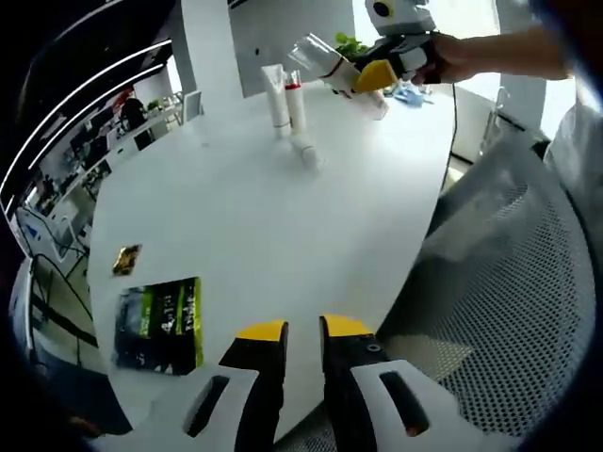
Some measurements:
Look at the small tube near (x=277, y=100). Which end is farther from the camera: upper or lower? lower
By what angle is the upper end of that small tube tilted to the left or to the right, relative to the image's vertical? 10 deg left
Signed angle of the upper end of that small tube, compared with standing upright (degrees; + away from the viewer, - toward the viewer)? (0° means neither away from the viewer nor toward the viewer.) 2
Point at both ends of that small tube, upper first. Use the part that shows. (x=271, y=65) and (x=283, y=136)
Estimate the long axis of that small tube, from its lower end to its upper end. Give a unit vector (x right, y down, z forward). x=-0.12, y=-0.69, z=-0.71
